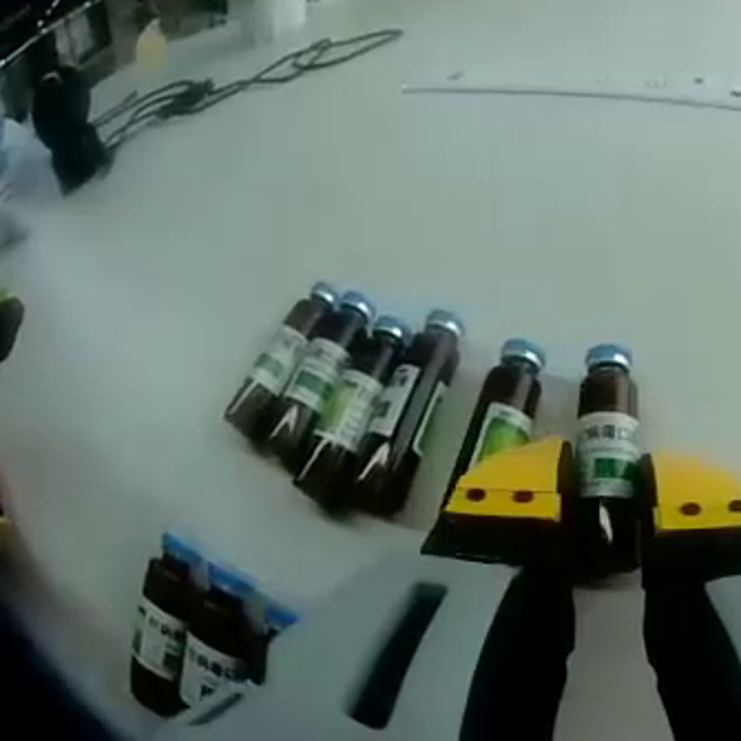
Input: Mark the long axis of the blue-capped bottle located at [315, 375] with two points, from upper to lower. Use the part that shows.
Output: [363, 294] and [274, 459]
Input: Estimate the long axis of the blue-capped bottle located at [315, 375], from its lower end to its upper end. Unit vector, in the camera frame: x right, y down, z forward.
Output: (0.44, -0.81, 0.39)
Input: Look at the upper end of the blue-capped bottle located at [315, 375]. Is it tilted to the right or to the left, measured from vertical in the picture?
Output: to the right
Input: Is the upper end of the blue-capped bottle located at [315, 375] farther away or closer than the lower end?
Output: farther away
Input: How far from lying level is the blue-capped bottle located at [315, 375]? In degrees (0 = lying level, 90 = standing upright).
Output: 0°
